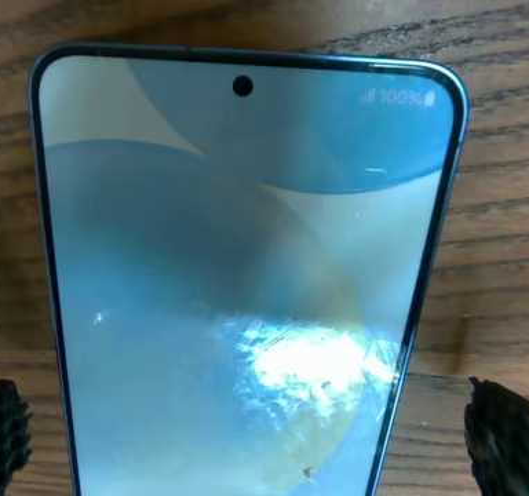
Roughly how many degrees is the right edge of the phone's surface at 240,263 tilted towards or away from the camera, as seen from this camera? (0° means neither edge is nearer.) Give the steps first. Normal (right, down, forward): x=0.00, y=0.38, z=-0.92
Result: 3 deg towards
